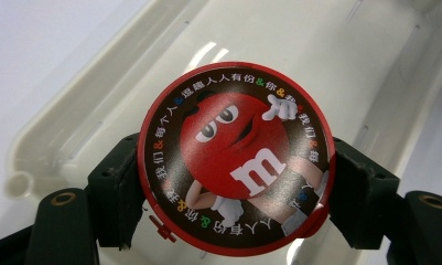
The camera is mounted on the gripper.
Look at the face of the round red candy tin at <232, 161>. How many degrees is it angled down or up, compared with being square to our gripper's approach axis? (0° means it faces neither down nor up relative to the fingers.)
up by 28°
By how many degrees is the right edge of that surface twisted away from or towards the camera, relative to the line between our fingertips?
0°
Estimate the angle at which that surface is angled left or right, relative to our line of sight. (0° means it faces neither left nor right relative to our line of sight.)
right by 6°
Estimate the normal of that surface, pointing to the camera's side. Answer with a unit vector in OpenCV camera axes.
x=0.06, y=-0.19, z=-0.98
